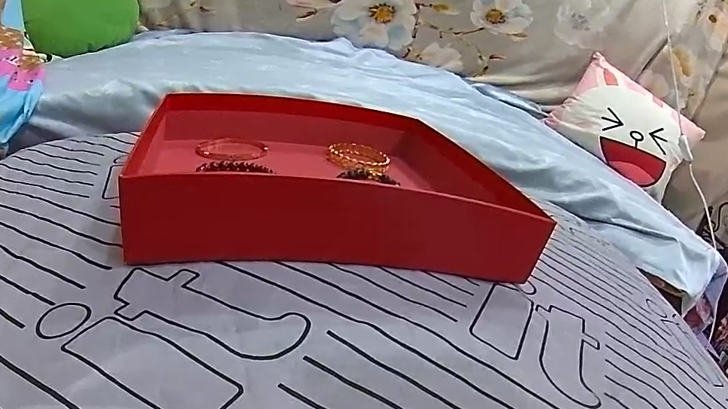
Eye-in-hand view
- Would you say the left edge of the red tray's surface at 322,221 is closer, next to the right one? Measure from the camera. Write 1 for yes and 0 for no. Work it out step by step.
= Normal (right, down, forward): [0.26, 0.44, -0.86]
Result: 1
